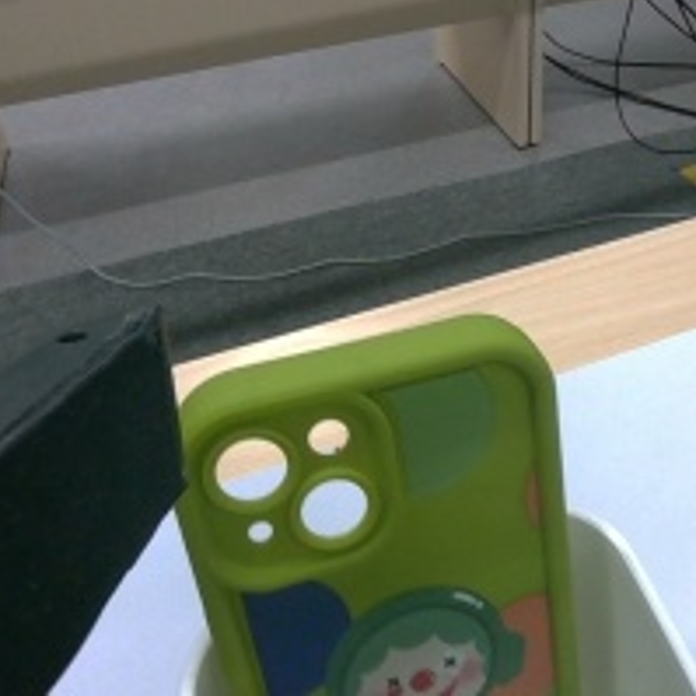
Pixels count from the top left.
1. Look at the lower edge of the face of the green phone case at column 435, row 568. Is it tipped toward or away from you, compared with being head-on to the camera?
Away from me.
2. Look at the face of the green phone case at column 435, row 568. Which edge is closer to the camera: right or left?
The left edge.
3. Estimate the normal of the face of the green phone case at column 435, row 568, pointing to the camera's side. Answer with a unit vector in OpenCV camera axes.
(0.17, 0.38, -0.91)
